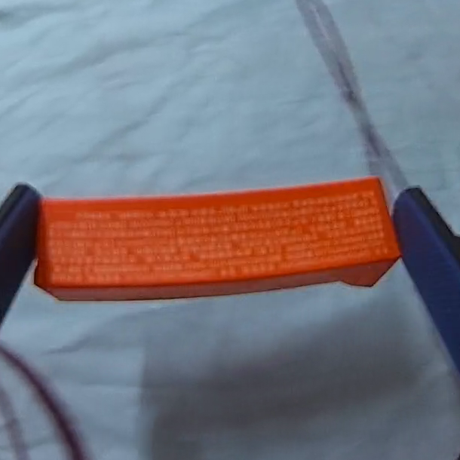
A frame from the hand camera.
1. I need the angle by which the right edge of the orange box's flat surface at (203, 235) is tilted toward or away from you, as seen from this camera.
0°
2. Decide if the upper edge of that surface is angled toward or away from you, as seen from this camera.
Away
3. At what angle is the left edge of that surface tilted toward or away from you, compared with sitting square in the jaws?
1° toward
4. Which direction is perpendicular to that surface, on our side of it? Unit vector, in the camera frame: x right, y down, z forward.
(0.06, -0.31, -0.95)
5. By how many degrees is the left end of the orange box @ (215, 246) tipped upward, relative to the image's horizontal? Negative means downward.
-3
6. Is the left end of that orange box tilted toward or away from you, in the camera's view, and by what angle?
3° toward
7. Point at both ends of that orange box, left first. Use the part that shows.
(34, 247) and (396, 227)
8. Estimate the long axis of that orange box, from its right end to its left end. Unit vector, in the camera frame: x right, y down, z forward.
(-0.99, 0.06, -0.08)
